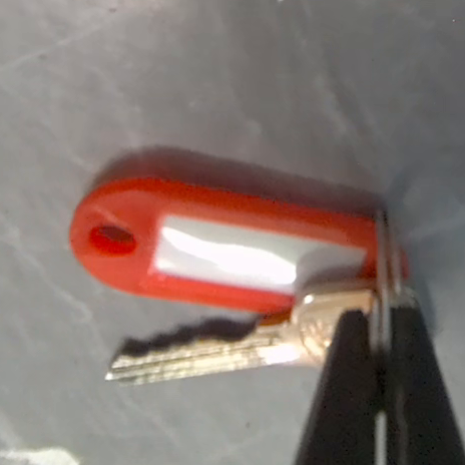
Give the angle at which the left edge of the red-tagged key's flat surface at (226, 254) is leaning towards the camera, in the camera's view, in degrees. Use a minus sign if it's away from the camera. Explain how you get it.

Normal (right, down, forward): x=-0.12, y=0.71, z=-0.70
Result: -10

